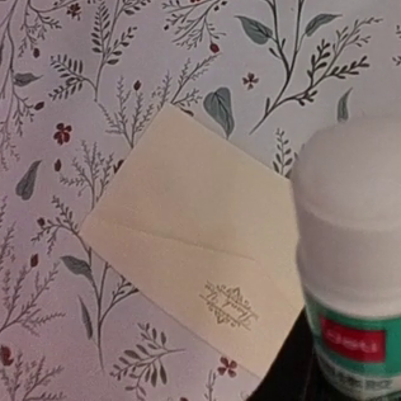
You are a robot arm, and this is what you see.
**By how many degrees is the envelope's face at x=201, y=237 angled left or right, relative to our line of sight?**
left by 19 degrees

